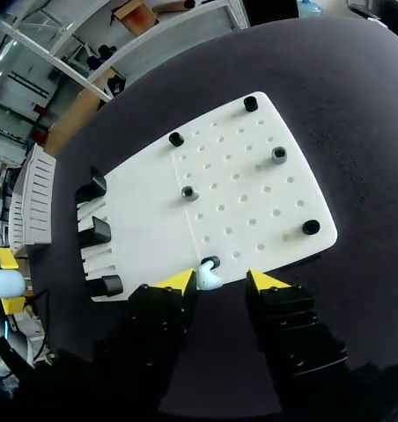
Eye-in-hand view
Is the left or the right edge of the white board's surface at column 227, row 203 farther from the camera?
Left.
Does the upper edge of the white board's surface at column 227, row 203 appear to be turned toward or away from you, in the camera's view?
Away.
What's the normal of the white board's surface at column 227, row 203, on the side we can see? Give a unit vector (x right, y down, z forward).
x=-0.41, y=-0.15, z=-0.90
